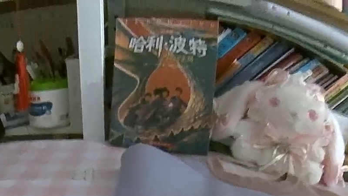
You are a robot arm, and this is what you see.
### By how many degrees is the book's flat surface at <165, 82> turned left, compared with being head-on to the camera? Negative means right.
13

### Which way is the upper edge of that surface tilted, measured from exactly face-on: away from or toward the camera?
Away from the camera

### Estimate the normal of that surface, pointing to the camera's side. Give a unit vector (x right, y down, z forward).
x=-0.20, y=-0.11, z=-0.97

